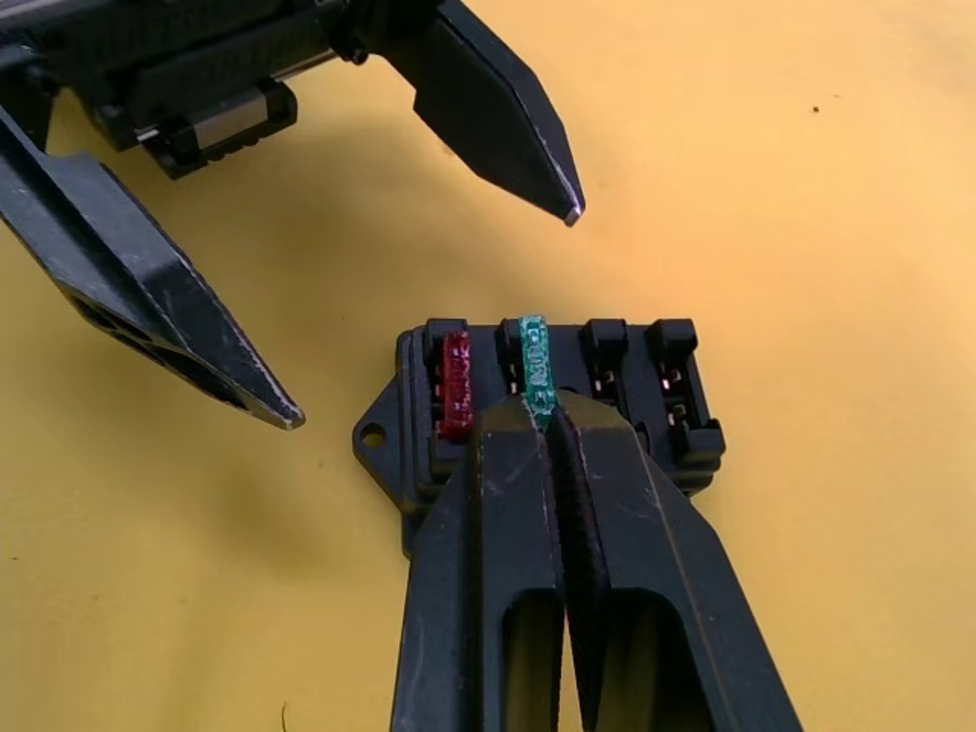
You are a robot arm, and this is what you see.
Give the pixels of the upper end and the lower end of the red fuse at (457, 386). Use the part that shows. (455, 331) and (459, 441)
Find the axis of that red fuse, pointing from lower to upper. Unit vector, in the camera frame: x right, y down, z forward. [-0.05, -0.90, 0.43]
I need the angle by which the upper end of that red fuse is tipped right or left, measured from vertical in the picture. 2° left
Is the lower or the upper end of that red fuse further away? upper
